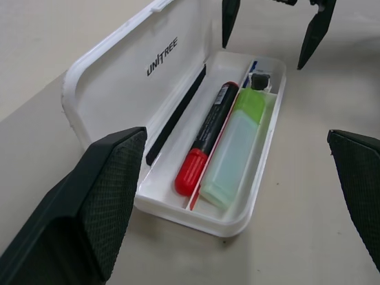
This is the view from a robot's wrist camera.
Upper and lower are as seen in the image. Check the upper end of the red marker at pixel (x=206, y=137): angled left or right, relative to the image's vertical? right
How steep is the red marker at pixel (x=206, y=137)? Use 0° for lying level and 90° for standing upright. 2 degrees
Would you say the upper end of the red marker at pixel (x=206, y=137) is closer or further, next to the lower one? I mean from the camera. further
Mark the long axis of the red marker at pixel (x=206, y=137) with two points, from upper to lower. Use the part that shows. (x=232, y=81) and (x=180, y=194)
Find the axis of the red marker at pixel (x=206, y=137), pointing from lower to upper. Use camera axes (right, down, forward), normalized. [0.37, -0.75, 0.55]
